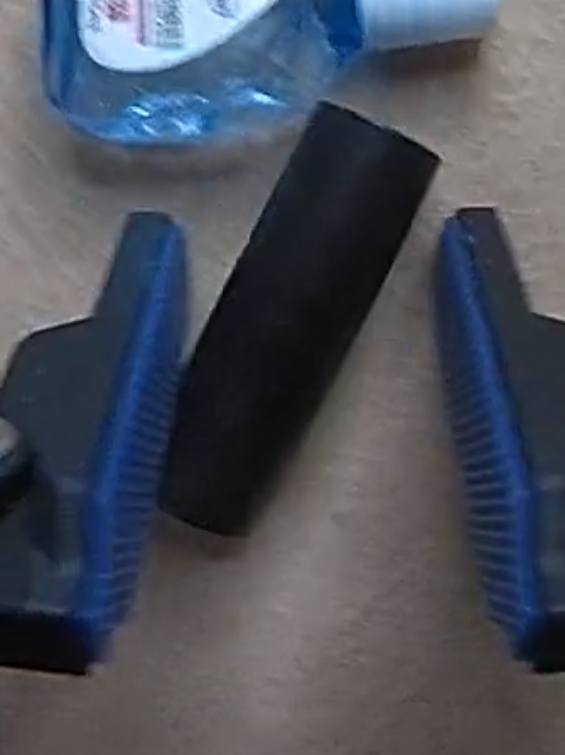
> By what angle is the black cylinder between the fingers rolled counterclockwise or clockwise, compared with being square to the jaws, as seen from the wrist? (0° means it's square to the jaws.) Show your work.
Ends: upper 372,121; lower 190,524
Axis, lower to upper (right, down, forward): x=0.40, y=-0.89, z=-0.22
Fingers: x=0.02, y=-0.60, z=0.80
Result: 25° clockwise
